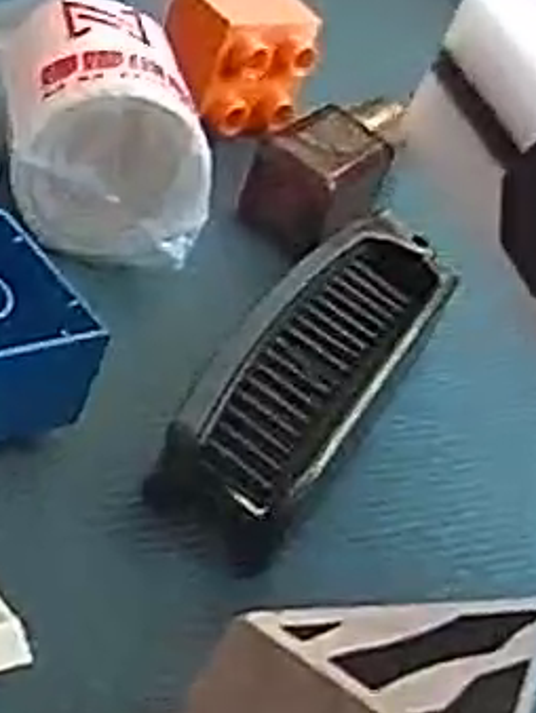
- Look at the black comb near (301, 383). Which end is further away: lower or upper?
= upper
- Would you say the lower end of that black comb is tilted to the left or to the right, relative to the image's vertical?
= left
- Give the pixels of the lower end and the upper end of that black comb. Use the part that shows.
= (185, 532) and (409, 229)
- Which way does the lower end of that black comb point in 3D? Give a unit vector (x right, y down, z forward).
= (-0.39, 0.44, -0.81)
